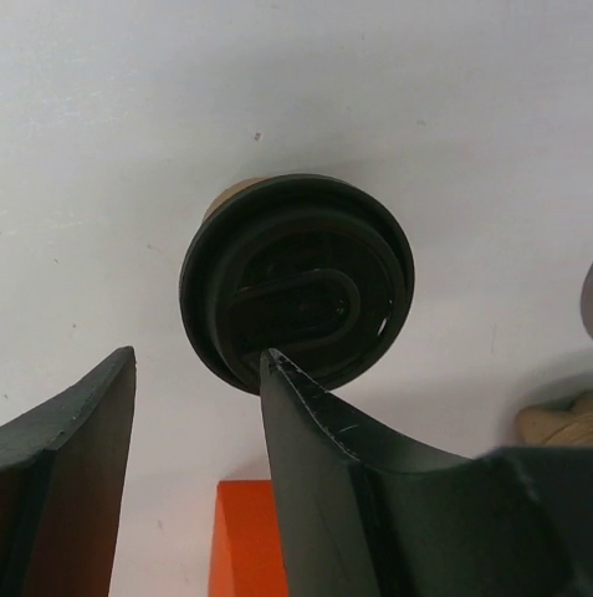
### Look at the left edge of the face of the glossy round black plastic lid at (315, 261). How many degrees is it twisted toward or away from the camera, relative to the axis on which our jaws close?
toward by 1 degree

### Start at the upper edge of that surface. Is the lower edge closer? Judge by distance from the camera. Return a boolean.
false

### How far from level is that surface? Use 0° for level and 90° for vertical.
3 degrees

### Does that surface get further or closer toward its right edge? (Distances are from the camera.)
further

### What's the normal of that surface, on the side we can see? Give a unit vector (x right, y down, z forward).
(0.20, 0.36, -0.91)

